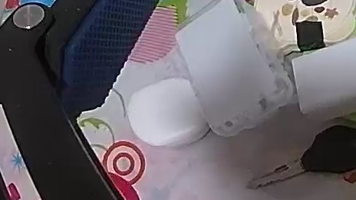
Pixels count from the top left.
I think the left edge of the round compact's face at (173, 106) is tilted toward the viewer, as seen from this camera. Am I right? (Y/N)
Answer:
N
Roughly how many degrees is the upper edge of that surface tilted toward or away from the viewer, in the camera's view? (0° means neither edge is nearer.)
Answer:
Away by 24 degrees
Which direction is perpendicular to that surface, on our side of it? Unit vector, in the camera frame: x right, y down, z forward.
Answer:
[-0.23, -0.40, -0.88]
